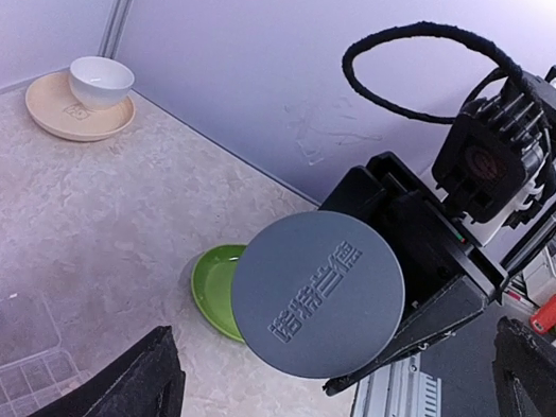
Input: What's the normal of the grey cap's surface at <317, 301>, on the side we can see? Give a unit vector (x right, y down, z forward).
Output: x=-0.15, y=-0.32, z=-0.94
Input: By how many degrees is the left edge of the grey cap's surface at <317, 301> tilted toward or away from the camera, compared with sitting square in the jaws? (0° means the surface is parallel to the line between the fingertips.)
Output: 0°
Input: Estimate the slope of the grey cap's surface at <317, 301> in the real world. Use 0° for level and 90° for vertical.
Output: 45°
